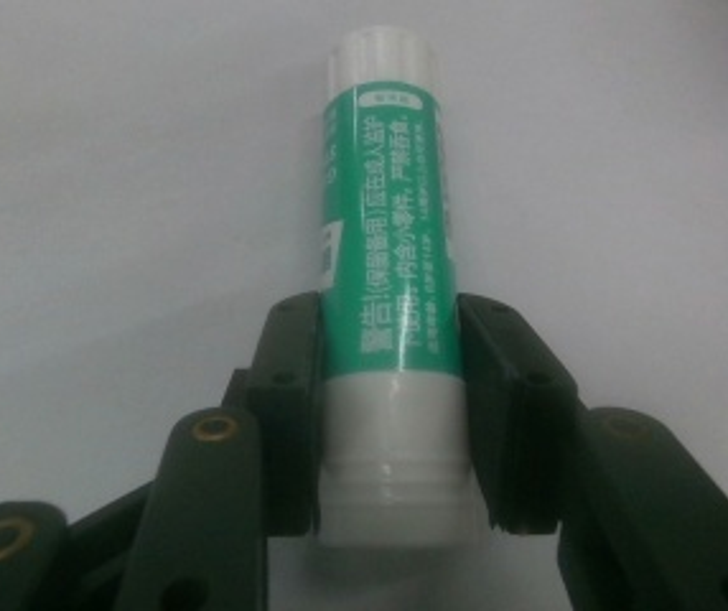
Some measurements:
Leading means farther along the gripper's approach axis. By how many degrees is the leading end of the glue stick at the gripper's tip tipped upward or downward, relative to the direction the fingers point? 55° up
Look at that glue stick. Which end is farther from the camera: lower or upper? upper
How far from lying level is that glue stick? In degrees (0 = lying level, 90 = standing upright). 1°
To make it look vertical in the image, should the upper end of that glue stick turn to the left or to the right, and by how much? turn it 1° right
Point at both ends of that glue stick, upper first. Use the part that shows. <384, 28> and <396, 547>
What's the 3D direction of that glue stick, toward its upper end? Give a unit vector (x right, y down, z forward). (-0.01, -0.95, 0.30)
